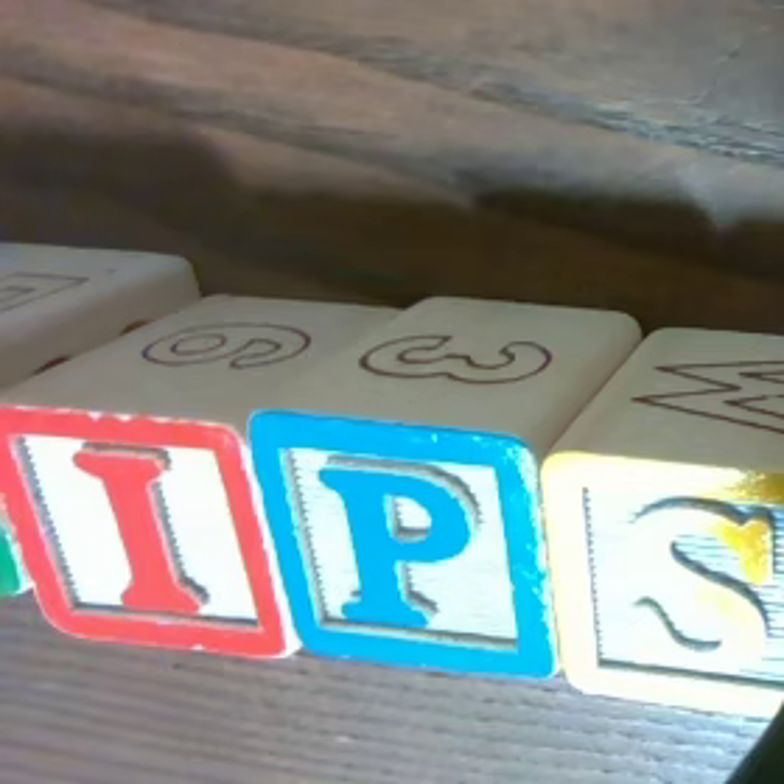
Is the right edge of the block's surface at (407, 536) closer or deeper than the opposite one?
closer
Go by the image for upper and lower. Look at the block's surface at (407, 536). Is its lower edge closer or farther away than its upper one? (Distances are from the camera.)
farther away
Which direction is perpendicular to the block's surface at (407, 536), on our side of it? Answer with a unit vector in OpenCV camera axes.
(-0.52, 0.42, -0.74)
